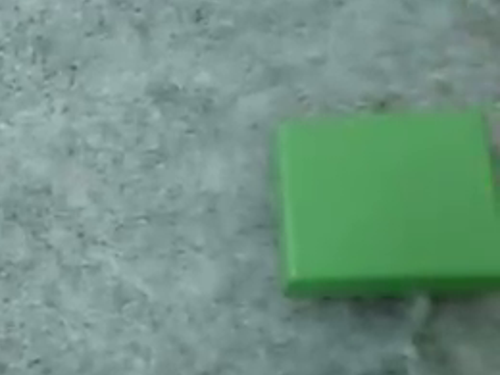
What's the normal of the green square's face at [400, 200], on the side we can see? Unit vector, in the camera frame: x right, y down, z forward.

[0.08, -0.47, -0.88]

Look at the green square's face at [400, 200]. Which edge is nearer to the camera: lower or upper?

Lower

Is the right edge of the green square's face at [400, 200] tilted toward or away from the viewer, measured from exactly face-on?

Away

